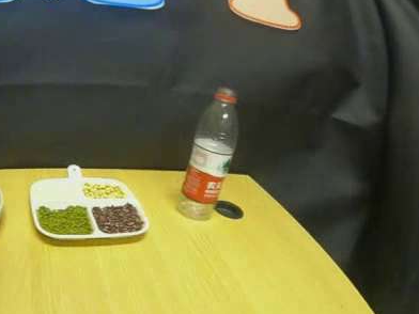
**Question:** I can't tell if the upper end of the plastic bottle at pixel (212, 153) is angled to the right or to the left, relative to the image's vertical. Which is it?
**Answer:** right

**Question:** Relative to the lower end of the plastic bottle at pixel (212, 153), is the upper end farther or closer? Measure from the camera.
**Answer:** closer

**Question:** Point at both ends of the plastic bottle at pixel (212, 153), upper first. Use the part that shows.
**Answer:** (225, 87) and (193, 218)

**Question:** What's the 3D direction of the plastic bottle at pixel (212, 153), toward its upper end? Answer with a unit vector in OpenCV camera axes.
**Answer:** x=0.25, y=-0.95, z=-0.16

